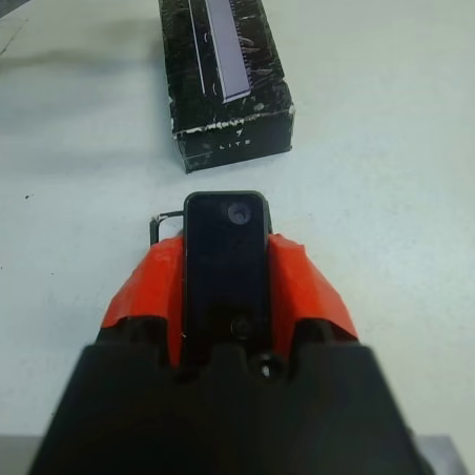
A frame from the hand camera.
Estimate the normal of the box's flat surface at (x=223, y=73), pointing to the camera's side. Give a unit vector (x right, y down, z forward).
x=-0.10, y=-0.45, z=-0.89
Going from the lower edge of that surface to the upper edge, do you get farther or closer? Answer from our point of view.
farther
